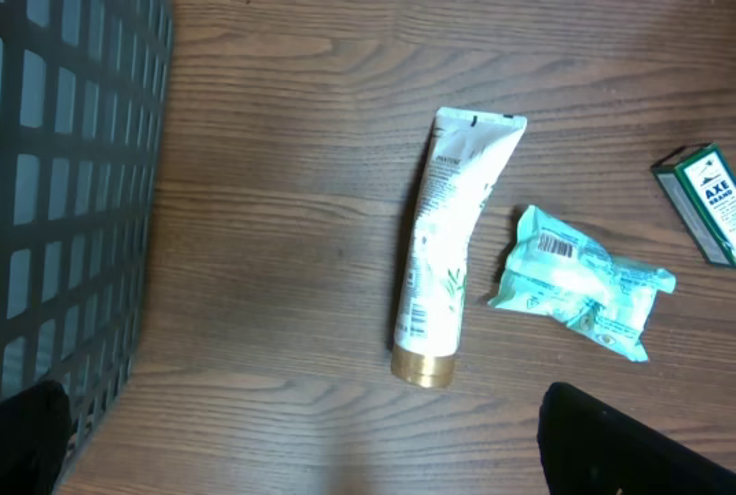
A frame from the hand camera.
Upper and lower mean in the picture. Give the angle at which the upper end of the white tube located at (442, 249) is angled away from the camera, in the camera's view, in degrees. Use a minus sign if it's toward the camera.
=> -6
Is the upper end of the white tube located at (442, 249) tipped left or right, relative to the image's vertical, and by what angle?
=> 10 deg right.
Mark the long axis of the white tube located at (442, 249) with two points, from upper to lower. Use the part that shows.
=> (467, 110) and (417, 384)
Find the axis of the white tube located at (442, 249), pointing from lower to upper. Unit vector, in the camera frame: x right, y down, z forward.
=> [0.15, -0.98, -0.12]
